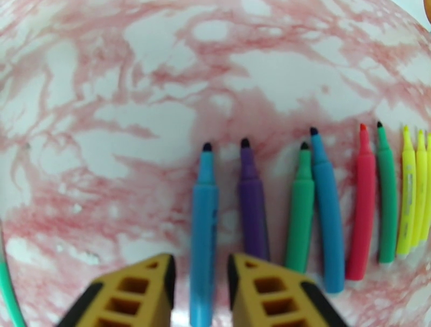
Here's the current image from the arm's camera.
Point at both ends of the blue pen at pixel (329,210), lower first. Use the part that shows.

(333,293) and (312,127)

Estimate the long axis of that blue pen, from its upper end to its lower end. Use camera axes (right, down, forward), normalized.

x=0.16, y=0.97, z=-0.17

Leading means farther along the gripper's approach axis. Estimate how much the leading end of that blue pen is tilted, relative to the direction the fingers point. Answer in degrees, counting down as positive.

-51

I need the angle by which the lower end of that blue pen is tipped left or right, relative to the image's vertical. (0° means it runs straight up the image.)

Right by 7 degrees.

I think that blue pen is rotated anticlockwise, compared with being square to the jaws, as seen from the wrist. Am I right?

Yes.

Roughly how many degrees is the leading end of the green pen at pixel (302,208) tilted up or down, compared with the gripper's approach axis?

Up by 49 degrees.

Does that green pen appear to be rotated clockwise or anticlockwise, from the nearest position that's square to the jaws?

Clockwise.

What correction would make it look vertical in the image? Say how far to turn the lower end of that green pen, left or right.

Turn it right by 5 degrees.

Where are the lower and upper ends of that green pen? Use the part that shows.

(293,272) and (304,142)

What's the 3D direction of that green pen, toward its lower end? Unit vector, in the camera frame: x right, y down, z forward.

x=-0.10, y=0.98, z=-0.20

